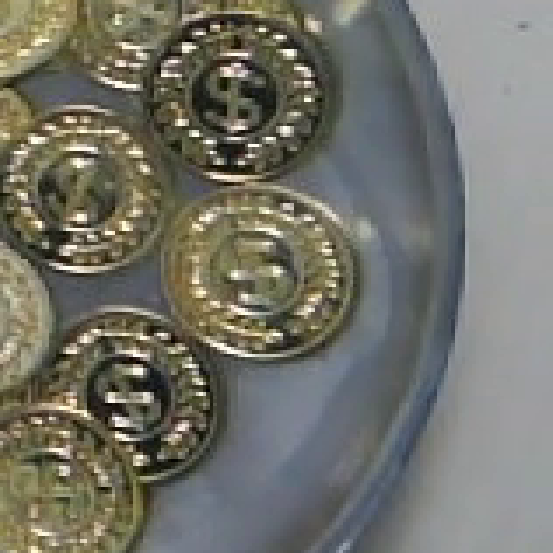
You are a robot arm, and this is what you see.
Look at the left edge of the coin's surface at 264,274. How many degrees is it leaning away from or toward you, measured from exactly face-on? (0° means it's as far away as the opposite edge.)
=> Away from me by 4 degrees
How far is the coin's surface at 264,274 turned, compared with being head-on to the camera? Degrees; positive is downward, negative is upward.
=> -2
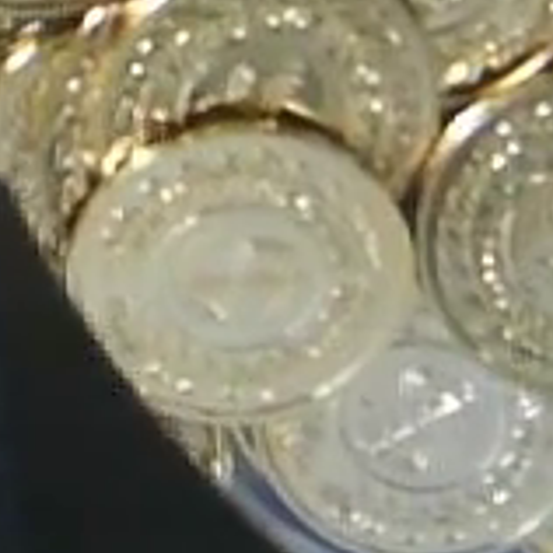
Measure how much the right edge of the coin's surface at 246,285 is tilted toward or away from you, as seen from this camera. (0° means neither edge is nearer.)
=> Away from me by 7 degrees
